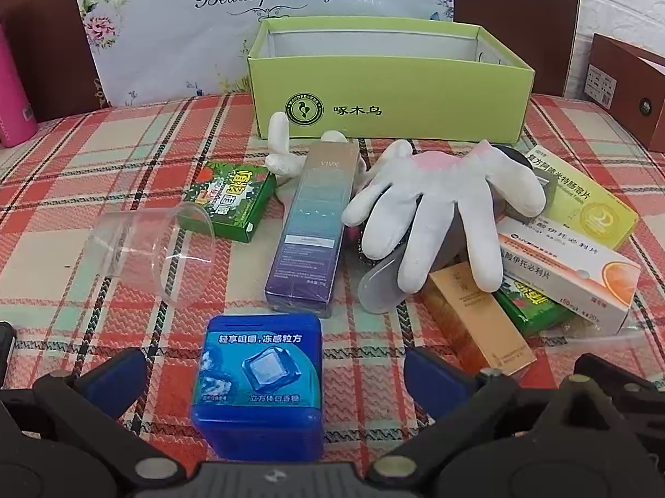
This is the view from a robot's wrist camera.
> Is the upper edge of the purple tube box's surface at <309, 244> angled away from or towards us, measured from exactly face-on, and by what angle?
Away by 37 deg.
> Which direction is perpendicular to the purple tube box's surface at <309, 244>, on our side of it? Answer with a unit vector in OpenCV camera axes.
[-0.05, -0.59, -0.80]
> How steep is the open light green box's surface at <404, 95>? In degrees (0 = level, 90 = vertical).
88 deg.
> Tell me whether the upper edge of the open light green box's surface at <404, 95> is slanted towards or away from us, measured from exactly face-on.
Towards.
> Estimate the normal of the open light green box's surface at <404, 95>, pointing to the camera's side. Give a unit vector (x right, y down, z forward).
[0.02, 0.74, -0.67]
